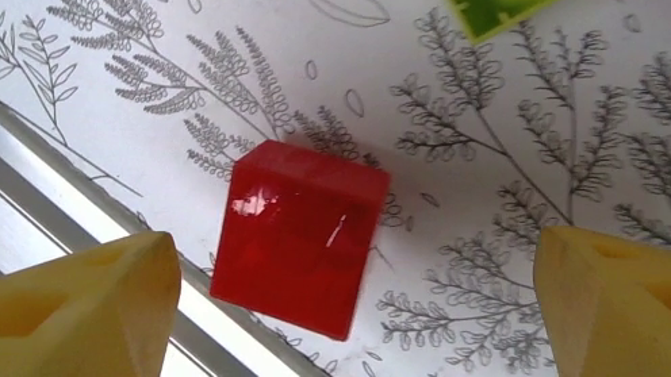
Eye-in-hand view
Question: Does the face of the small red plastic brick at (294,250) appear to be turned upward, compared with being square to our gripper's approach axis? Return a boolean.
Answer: True

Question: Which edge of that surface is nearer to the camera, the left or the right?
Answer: Right

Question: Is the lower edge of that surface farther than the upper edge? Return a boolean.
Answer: True

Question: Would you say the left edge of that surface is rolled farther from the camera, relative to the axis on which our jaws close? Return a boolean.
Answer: True

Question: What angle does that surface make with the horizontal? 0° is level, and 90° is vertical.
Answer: 1 degree

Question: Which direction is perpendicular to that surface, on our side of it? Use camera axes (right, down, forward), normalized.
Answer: [-0.22, 0.32, -0.92]

